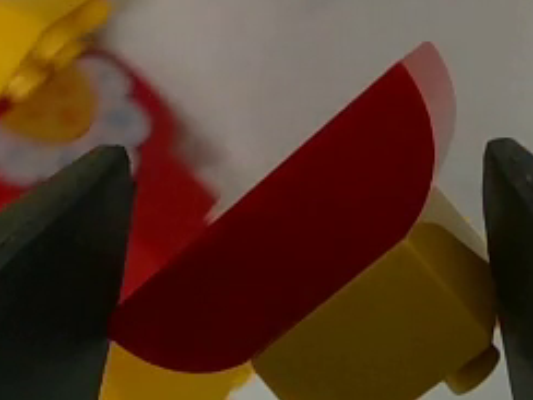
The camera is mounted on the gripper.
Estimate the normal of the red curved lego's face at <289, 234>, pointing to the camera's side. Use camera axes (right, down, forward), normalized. (-0.22, 0.28, -0.93)
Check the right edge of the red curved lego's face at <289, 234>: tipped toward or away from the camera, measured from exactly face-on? Toward
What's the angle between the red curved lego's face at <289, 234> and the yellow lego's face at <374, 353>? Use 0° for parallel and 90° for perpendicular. 3 degrees
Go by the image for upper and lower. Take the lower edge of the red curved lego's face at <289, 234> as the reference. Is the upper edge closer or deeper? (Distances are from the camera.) Closer
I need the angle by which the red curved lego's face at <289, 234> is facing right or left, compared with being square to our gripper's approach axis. Left by 11 degrees
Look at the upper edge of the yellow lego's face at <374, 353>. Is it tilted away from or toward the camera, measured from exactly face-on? Toward
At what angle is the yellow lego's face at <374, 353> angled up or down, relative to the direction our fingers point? Up by 42 degrees
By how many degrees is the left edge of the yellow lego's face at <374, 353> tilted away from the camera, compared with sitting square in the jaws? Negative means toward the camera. 6
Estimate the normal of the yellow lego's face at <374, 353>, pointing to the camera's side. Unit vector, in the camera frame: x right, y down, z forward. (-0.19, 0.31, -0.93)
